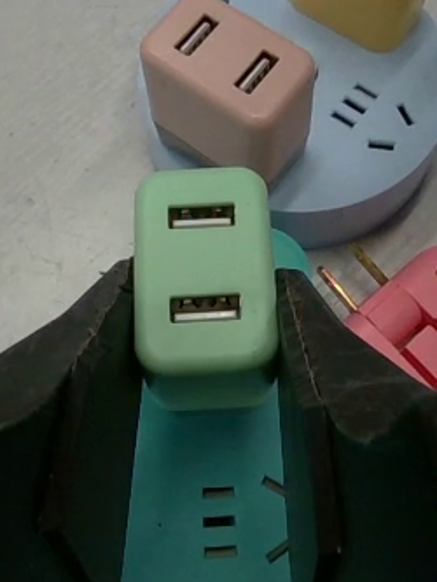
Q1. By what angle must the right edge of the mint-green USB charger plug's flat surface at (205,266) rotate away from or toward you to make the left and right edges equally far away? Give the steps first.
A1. Normal (right, down, forward): (-0.02, -0.33, -0.94)
Result: Turn it 2 deg away from me.

